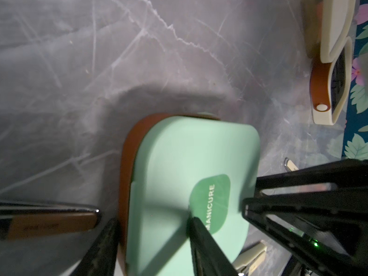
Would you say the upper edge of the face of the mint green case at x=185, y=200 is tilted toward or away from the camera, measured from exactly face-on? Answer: Toward the camera.
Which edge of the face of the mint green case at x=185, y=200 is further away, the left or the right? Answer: The right edge.
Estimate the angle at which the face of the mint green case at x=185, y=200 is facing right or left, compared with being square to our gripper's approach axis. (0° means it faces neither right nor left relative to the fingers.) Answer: 32 deg right.
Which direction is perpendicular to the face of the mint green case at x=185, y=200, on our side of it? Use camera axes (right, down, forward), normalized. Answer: (0.65, 0.14, -0.75)
